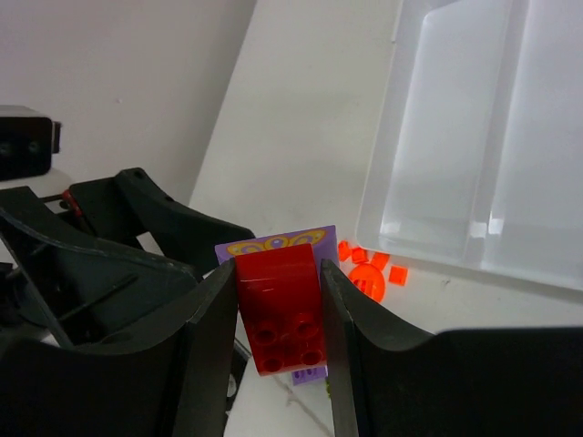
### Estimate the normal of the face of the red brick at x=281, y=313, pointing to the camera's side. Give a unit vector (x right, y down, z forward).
(0.04, 0.25, -0.97)

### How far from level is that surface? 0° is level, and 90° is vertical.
58°

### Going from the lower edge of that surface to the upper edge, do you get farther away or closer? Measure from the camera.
Closer

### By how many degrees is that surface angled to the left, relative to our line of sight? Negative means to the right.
-1

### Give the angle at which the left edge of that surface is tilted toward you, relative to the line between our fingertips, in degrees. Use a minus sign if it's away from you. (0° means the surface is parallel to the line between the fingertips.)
3

